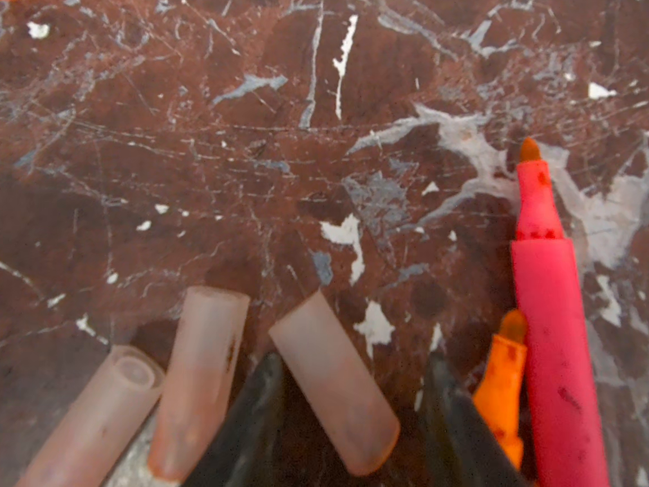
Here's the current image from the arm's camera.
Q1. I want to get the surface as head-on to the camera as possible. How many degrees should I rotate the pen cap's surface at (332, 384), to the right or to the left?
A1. turn it 1 degree right

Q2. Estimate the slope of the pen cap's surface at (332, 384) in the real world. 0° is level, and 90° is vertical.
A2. 4 degrees

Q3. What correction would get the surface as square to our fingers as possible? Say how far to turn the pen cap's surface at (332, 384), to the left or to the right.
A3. turn it 2 degrees left

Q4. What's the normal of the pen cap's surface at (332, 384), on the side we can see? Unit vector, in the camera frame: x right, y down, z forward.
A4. [-0.03, -0.06, -1.00]

